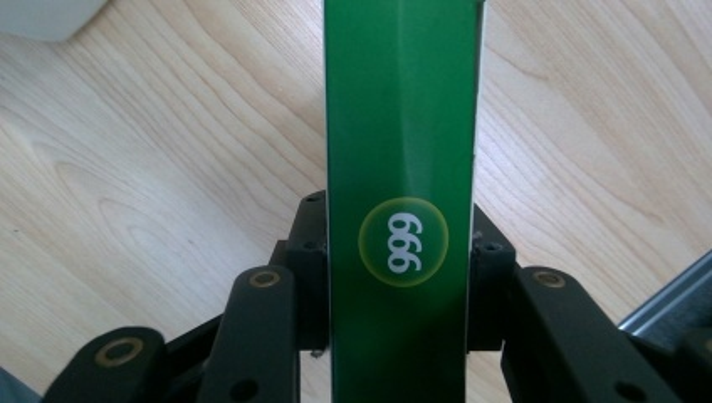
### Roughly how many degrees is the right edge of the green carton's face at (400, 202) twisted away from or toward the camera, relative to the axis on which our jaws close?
toward the camera by 3°

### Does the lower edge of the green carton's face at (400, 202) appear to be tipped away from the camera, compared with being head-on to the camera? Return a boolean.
true

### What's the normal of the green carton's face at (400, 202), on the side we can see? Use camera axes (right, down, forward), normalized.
(-0.05, 0.16, -0.99)

